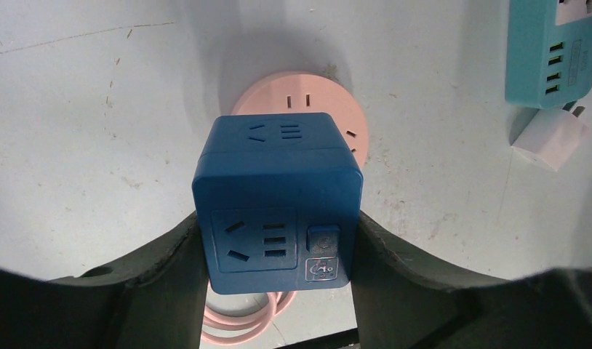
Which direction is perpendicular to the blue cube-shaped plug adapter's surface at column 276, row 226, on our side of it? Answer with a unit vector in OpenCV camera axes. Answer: x=0.10, y=0.43, z=-0.90
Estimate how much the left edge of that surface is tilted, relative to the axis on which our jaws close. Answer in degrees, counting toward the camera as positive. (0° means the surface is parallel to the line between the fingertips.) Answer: 4
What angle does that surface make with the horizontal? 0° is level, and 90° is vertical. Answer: 8 deg.
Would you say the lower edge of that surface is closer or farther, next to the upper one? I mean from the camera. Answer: Farther.
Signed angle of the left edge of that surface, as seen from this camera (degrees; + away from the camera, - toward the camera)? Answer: -3
